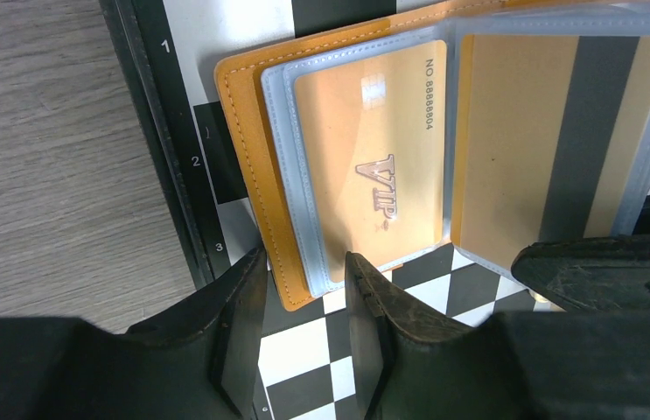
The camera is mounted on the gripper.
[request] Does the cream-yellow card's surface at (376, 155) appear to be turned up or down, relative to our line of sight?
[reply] down
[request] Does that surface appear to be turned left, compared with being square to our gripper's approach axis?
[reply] no
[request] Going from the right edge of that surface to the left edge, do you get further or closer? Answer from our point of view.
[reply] closer
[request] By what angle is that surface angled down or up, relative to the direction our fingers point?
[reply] 21 degrees up
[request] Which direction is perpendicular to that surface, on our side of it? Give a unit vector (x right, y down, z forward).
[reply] [0.37, 0.46, -0.81]
